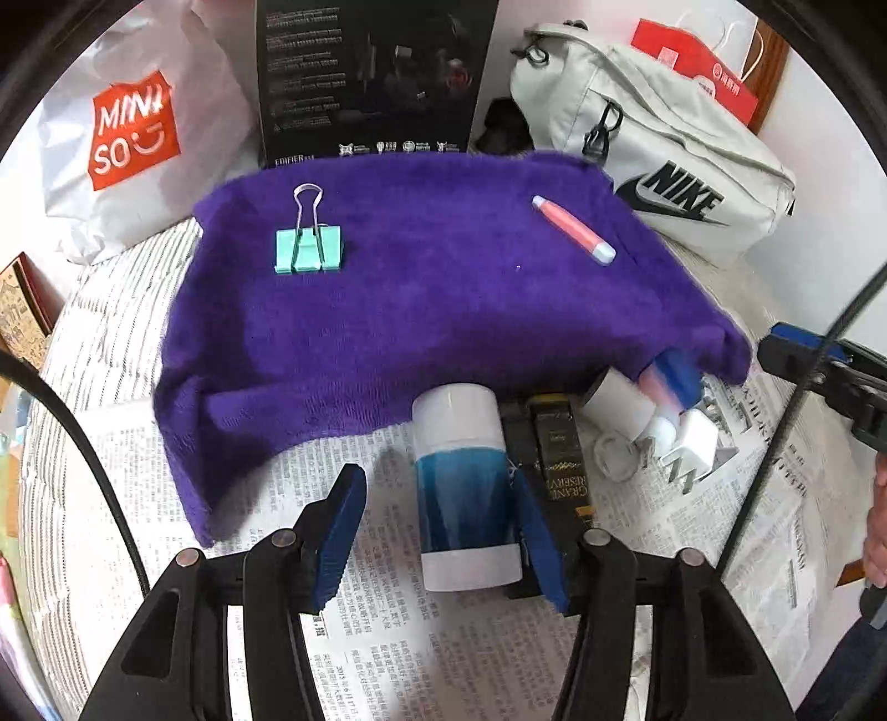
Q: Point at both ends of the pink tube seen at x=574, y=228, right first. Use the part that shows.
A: x=612, y=261 and x=533, y=198
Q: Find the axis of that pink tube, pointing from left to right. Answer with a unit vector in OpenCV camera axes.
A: [0.55, 0.72, -0.42]
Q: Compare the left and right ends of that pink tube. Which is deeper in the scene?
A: left
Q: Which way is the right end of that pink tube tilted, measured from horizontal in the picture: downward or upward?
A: down
